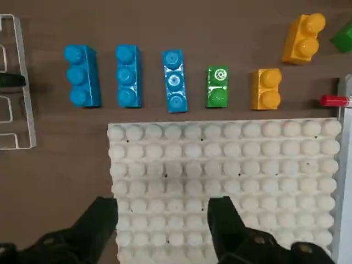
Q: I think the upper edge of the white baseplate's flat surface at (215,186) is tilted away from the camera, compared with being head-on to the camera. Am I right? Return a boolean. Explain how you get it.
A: Normal (right, down, forward): x=-0.04, y=0.15, z=-0.99
Result: False
